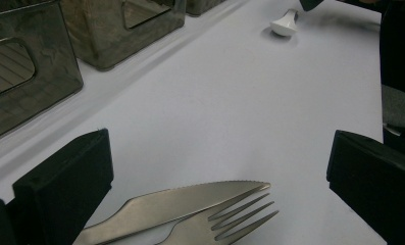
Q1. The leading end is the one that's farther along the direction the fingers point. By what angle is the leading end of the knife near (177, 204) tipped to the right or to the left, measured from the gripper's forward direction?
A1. 69° right

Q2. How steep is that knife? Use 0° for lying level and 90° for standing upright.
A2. 0°

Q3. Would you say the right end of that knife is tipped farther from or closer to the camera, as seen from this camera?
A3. Farther

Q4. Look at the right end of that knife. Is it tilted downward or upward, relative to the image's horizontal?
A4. Up

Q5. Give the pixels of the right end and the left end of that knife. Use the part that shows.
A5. (266, 176) and (73, 236)

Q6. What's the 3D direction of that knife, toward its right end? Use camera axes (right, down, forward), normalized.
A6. x=0.93, y=-0.18, z=0.32

